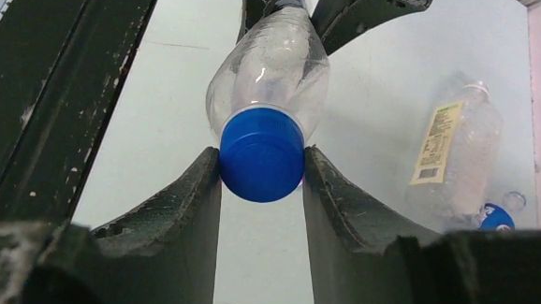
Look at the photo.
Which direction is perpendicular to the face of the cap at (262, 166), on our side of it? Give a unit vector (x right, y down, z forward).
(0.01, 0.40, -0.92)

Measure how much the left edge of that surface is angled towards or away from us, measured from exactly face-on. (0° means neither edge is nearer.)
0°.

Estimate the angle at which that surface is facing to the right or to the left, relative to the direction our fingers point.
0°.

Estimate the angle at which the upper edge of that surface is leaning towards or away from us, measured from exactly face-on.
Towards by 26°.

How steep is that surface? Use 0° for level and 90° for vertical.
43°.

